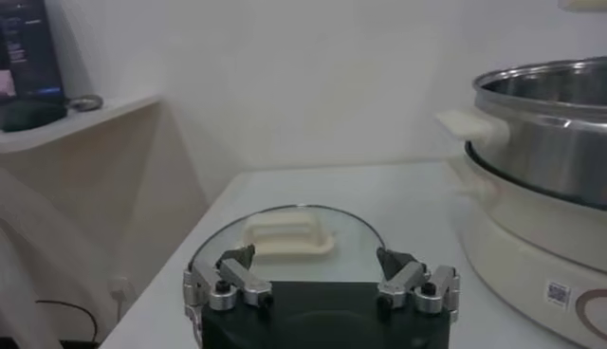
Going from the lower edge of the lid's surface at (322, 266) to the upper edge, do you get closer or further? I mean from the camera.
further
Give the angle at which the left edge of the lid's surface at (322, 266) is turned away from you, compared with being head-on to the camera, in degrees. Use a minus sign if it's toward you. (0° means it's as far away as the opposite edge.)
8
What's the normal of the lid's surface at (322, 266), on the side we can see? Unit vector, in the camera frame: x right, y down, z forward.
[-0.12, -0.90, -0.41]
